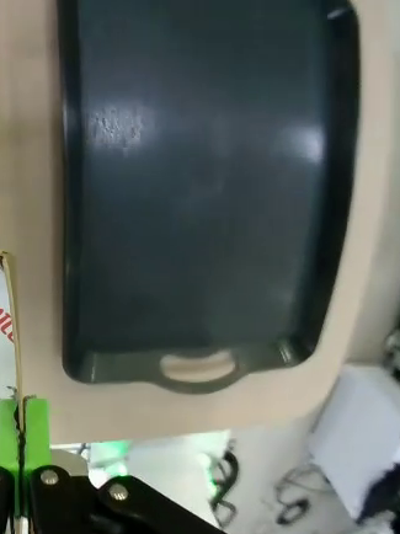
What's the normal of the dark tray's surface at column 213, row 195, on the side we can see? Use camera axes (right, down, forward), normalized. [0.38, 0.37, -0.85]
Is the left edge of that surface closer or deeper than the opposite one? closer
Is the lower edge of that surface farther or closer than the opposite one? farther
